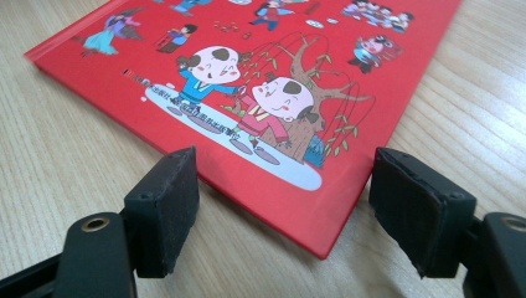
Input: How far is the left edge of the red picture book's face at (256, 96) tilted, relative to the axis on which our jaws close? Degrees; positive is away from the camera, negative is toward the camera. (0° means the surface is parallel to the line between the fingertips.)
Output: 3
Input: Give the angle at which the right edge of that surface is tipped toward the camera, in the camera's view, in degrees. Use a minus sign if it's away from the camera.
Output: 4
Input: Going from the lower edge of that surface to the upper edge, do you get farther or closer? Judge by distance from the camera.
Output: farther
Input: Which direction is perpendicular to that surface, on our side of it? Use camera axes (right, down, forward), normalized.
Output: x=-0.04, y=-0.49, z=-0.87
